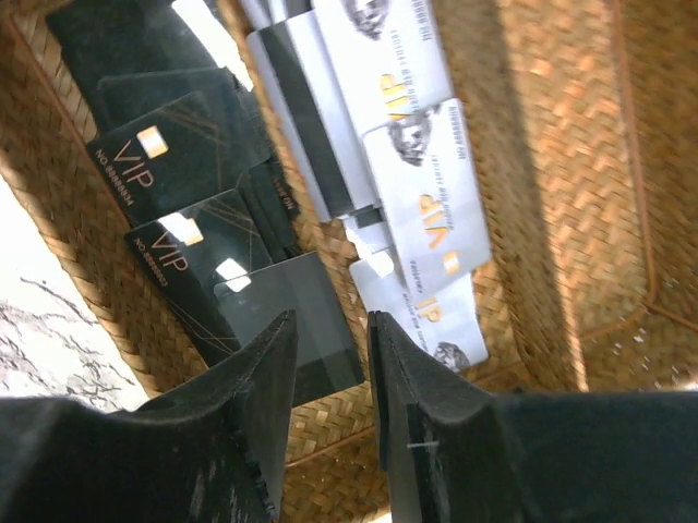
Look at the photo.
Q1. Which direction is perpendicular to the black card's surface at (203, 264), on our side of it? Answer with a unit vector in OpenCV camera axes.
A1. (0.19, 0.31, -0.93)

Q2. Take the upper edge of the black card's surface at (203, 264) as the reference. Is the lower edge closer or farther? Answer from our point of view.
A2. farther

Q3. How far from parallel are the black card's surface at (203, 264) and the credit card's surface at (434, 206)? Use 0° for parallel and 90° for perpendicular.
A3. 7 degrees

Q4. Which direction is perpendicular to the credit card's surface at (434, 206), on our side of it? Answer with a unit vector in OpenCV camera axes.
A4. (0.31, 0.27, -0.91)

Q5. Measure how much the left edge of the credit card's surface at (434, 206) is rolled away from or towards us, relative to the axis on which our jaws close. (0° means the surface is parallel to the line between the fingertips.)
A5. towards us by 19 degrees

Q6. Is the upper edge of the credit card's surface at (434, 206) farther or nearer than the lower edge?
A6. nearer

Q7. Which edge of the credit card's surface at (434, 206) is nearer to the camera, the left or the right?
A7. the left edge

